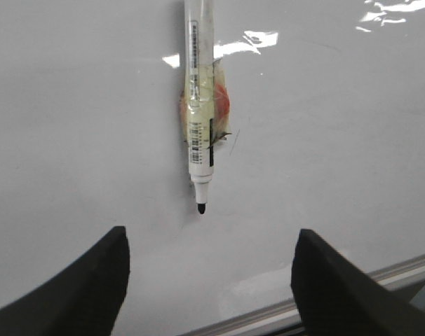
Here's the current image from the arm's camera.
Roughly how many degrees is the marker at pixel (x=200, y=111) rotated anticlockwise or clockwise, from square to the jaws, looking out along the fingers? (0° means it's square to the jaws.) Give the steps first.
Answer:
Ends: upper (x=199, y=0); lower (x=201, y=213)
Axis, lower to upper (right, down, forward): (0.00, -0.98, -0.20)
Fingers: (-0.01, -0.39, 0.92)
Result: 2 deg anticlockwise
